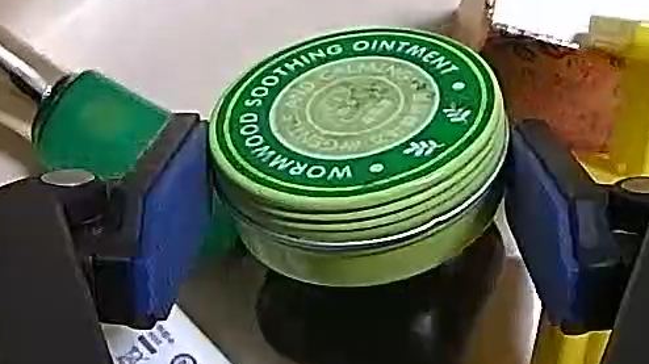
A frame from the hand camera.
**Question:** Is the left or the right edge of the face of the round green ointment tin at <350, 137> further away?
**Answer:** left

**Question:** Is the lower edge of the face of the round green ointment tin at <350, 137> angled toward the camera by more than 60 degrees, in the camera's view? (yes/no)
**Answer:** no

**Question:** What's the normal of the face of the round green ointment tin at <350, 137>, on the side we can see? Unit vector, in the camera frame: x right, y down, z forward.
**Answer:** (-0.18, -0.65, -0.74)

